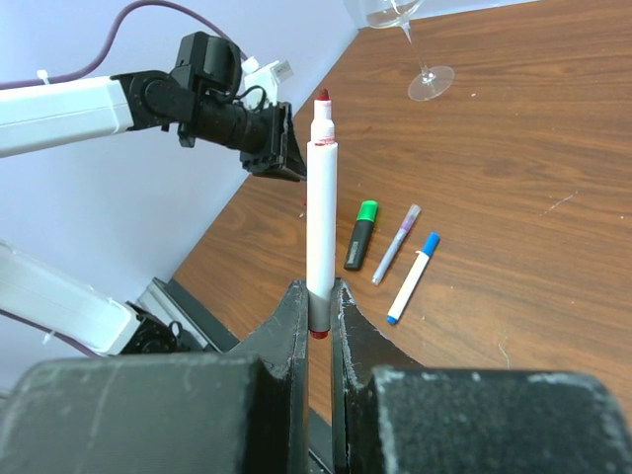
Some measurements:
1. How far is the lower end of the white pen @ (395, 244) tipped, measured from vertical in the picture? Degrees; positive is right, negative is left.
-29
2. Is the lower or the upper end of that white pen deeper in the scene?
upper
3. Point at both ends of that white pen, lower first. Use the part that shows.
(373, 283) and (417, 205)
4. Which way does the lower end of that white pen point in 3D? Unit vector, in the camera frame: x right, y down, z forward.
x=-0.51, y=0.83, z=-0.24
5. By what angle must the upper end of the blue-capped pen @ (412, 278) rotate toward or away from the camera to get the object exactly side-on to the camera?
turn it toward the camera by 16 degrees
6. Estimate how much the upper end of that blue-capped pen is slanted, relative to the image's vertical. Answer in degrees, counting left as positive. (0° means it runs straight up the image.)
-28
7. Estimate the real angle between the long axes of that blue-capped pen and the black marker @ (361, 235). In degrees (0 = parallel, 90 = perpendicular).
15 degrees
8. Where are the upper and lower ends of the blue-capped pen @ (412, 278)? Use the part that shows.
(436, 233) and (389, 323)
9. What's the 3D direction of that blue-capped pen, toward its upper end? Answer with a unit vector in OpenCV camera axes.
x=0.51, y=-0.83, z=0.24
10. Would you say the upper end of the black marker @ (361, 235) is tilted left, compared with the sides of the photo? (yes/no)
no
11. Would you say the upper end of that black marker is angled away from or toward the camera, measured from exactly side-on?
away
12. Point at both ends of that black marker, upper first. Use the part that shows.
(371, 200) and (351, 270)
